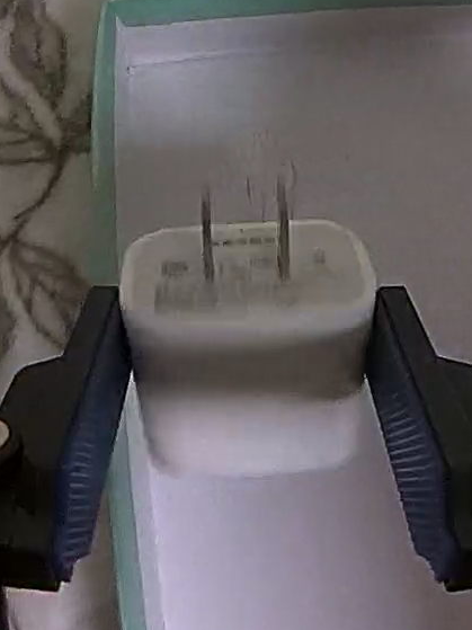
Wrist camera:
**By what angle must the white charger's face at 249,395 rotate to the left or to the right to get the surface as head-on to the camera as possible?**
Turn it left by 4 degrees

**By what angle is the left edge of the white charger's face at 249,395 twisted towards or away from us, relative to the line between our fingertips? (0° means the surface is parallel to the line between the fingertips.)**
Towards by 2 degrees

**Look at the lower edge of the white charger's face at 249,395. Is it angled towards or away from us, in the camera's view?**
Away

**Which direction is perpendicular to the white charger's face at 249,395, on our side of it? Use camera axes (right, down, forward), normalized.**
x=0.03, y=0.49, z=-0.87

